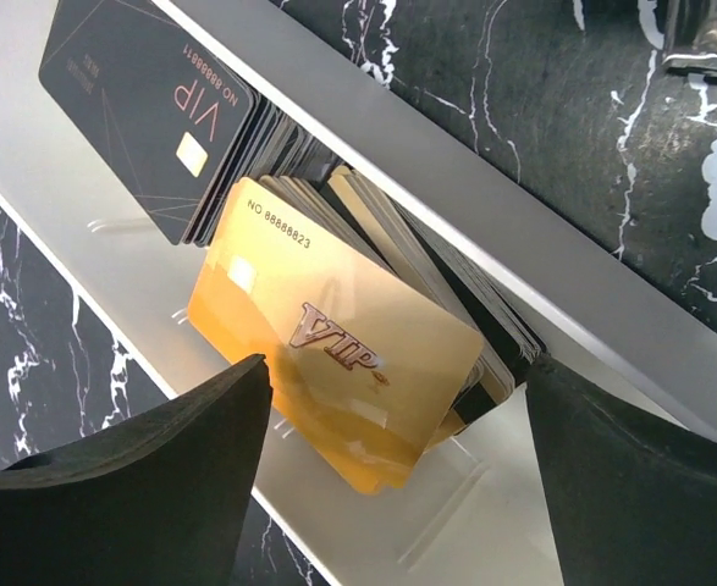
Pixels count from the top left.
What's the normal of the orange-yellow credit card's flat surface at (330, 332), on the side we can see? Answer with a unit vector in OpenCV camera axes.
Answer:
x=-0.54, y=0.18, z=-0.82
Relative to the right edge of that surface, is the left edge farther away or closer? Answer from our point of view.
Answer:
Farther away.
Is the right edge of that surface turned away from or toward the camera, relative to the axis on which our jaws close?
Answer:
Toward.
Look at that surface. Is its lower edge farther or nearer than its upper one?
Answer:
Farther.
